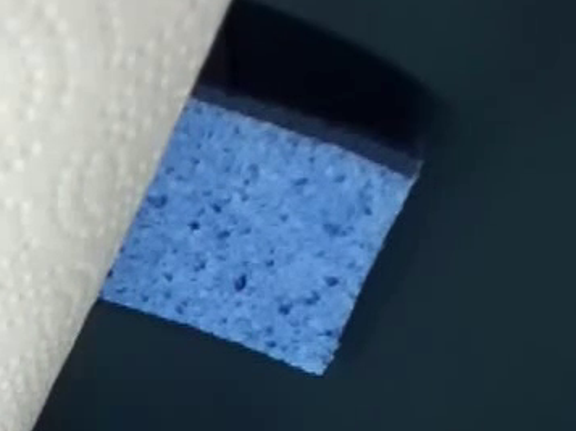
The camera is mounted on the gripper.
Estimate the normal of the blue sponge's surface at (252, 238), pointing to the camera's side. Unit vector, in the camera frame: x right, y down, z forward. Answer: x=0.09, y=0.39, z=-0.92
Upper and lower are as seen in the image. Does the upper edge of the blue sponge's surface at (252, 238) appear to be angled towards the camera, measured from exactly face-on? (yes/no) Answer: Yes
